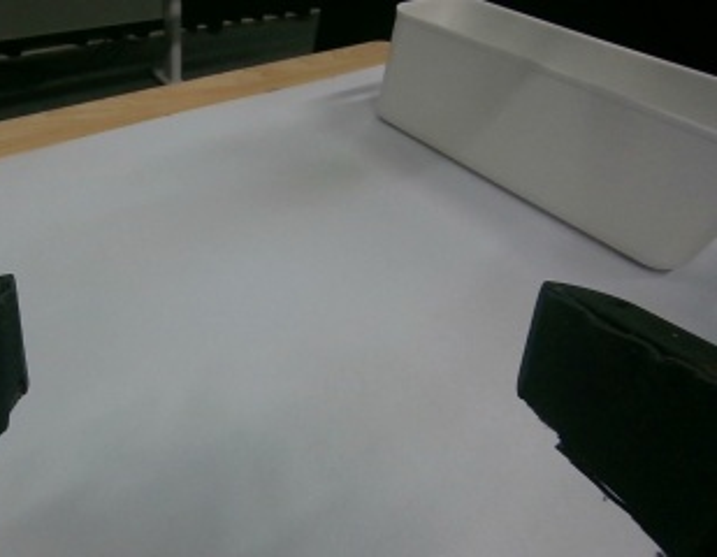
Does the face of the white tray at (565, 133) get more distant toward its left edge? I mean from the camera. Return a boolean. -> True
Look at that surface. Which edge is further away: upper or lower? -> Lower
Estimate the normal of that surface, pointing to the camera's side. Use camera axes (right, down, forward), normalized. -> (-0.68, 0.39, -0.62)
